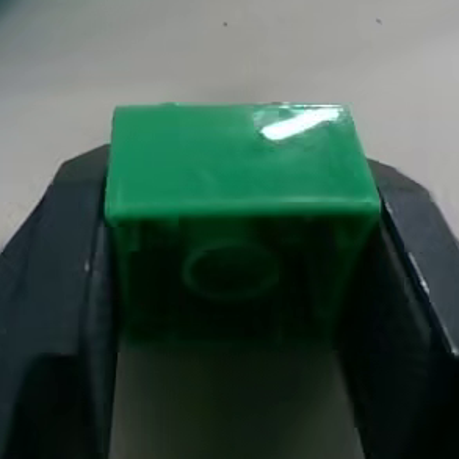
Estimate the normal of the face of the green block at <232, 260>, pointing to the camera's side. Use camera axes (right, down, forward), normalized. x=0.06, y=0.76, z=-0.65
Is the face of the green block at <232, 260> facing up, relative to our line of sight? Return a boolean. false
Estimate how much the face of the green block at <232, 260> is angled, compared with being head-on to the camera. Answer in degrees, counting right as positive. 5
